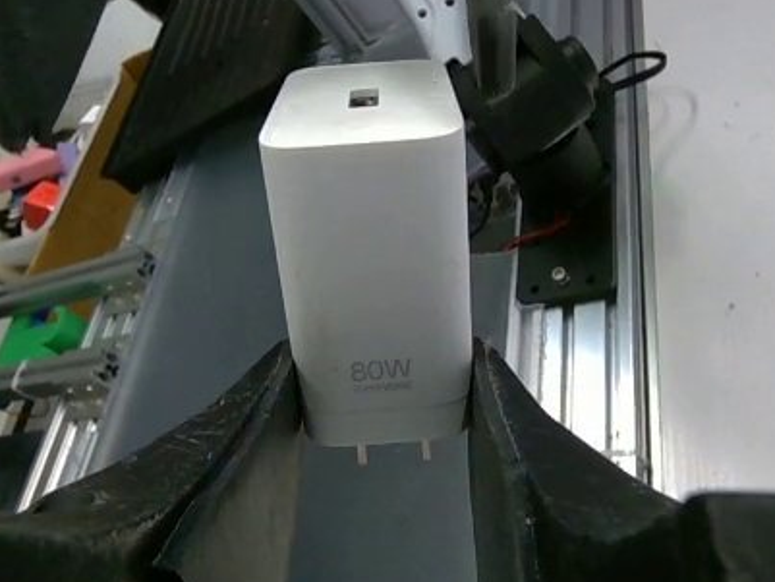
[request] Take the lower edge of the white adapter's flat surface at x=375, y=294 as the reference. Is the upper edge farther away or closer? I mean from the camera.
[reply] closer
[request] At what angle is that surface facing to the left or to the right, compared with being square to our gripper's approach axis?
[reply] 3 degrees to the right
